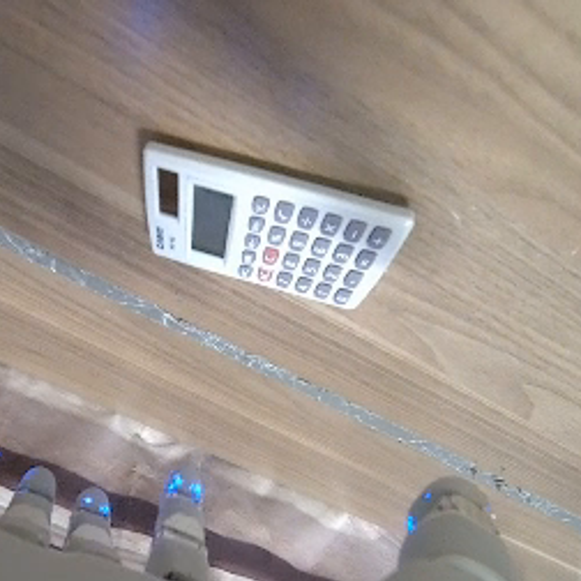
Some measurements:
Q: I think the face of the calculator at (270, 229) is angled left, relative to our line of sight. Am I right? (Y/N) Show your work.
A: Normal (right, down, forward): x=-0.20, y=0.81, z=-0.55
Result: Y
